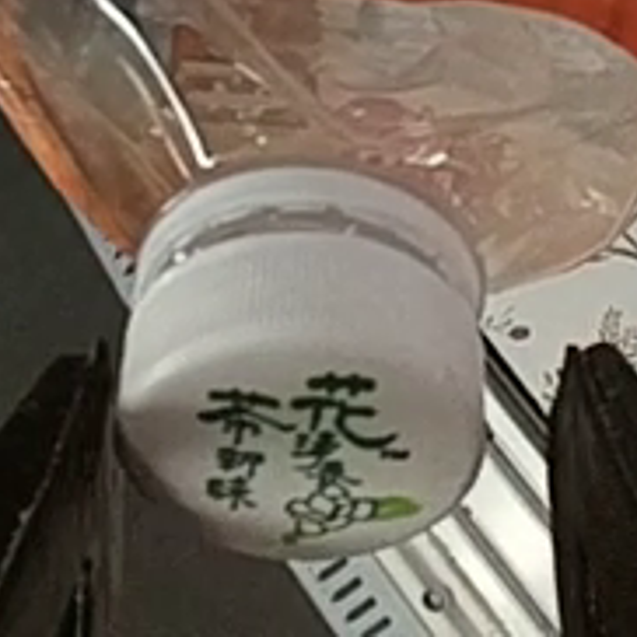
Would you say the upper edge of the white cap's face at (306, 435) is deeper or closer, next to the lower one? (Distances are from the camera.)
Closer.
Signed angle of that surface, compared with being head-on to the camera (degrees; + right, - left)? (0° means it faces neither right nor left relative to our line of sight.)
-3
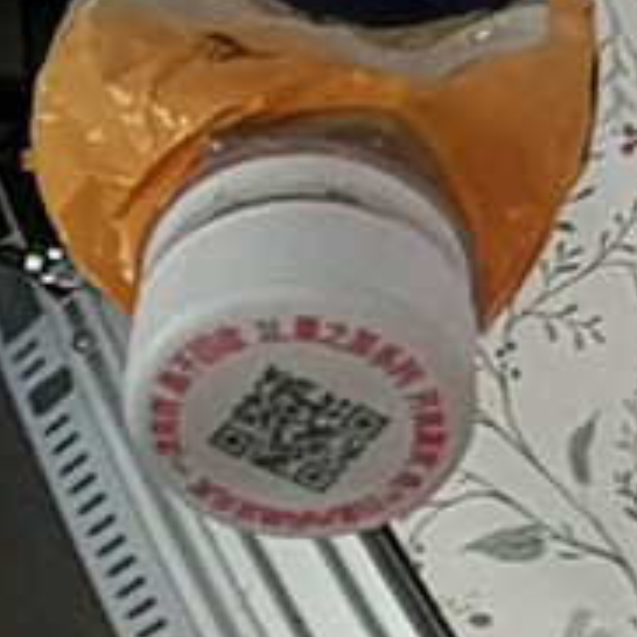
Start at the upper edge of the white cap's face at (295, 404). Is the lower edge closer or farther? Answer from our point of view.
Farther.
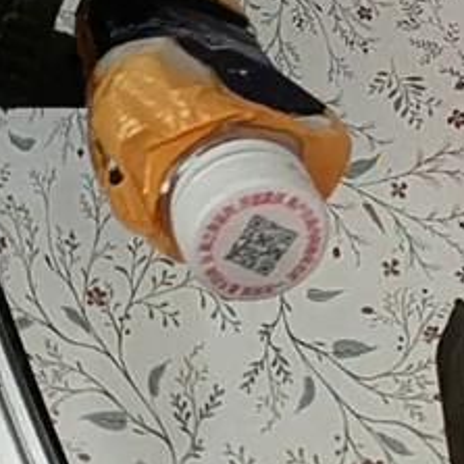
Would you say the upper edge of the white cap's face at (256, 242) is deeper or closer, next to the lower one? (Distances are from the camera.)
Closer.
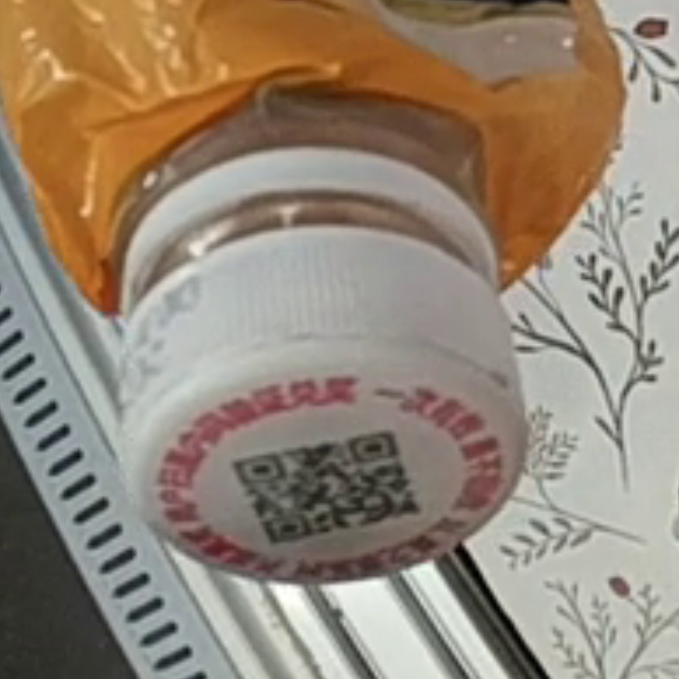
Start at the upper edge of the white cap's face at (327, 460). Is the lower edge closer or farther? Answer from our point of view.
Farther.
